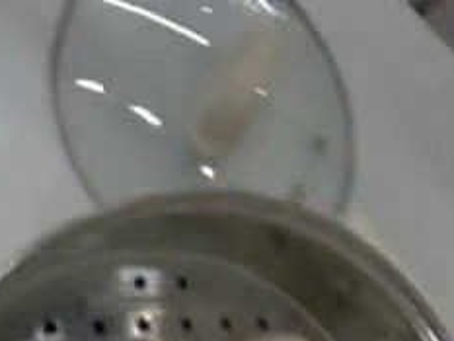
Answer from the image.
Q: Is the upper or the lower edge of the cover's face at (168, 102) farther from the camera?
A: the upper edge
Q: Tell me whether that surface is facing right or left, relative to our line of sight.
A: right
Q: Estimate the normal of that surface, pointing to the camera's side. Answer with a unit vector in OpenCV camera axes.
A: (0.48, -0.38, -0.79)
